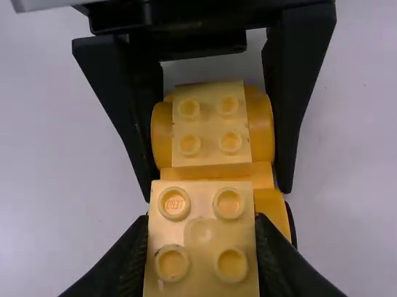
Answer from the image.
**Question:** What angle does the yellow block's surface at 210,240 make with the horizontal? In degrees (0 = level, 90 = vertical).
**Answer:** 4 deg

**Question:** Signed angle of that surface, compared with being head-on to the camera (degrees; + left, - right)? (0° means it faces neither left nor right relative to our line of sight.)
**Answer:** 2

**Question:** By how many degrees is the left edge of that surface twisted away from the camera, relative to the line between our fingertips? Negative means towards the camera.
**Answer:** 3

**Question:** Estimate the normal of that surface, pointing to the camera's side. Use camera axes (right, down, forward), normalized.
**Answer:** x=-0.07, y=-0.43, z=-0.90

